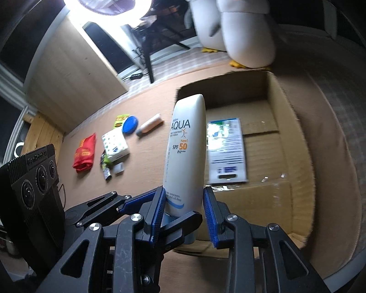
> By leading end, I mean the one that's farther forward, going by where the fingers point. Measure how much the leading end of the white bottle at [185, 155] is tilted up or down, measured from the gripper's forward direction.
67° up.
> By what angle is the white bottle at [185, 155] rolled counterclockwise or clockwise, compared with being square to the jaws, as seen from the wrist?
4° clockwise.
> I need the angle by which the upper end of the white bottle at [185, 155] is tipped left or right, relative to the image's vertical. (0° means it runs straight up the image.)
4° right.
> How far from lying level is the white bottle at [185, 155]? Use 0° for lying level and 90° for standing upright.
13°.
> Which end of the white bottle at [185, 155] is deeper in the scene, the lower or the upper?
Upper.
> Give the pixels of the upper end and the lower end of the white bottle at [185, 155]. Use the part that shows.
[190, 93] and [181, 218]
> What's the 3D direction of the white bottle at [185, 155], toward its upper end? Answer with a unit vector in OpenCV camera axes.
x=0.07, y=-0.98, z=0.18
